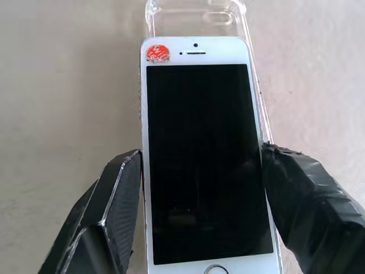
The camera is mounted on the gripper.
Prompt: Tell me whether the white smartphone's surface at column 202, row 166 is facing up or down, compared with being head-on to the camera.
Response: Up.

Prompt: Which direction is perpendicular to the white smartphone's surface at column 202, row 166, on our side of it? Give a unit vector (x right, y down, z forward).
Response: (0.06, -0.27, -0.96)

